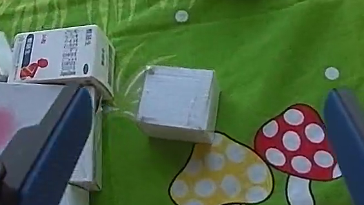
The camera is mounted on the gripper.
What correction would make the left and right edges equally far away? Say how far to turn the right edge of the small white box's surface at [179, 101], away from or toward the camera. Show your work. Normal (right, down, forward): x=-0.16, y=-0.31, z=-0.94
Result: turn it away from the camera by 10 deg
